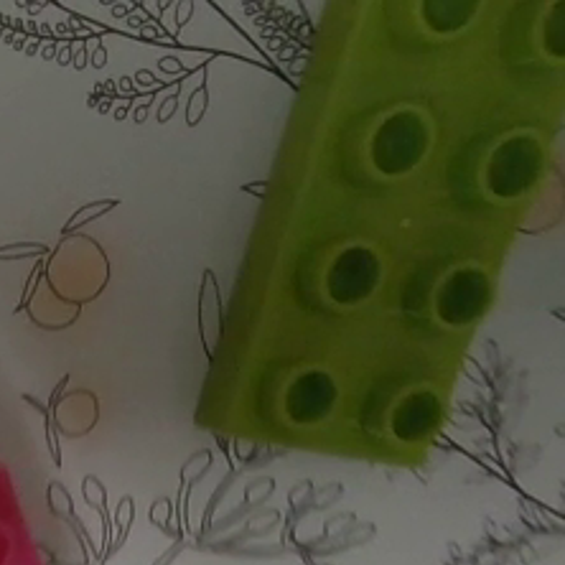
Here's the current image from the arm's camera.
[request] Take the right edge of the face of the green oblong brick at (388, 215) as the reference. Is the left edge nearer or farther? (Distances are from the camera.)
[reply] Nearer.
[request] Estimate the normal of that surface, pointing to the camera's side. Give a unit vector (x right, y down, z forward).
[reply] (0.42, 0.07, -0.90)
